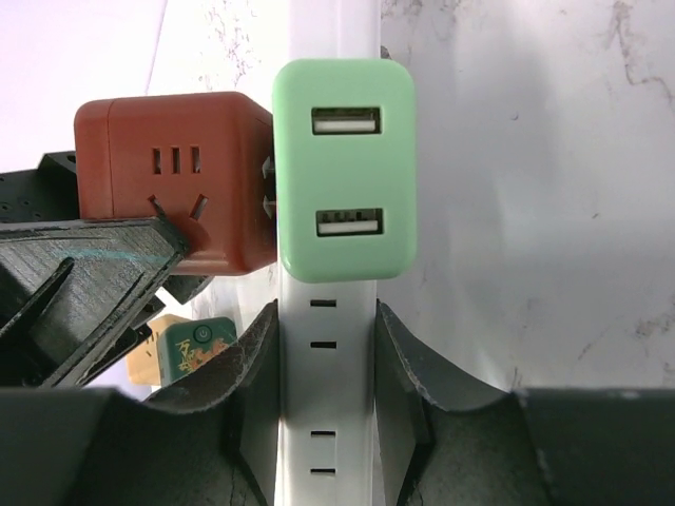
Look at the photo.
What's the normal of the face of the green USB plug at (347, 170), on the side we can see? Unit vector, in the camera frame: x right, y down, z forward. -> (0.05, 0.05, -1.00)
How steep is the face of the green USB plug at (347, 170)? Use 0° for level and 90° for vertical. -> 60°
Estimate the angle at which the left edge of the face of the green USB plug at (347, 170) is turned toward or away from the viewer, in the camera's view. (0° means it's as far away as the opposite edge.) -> 5° toward
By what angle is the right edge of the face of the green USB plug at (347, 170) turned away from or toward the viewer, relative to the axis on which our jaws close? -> 3° away
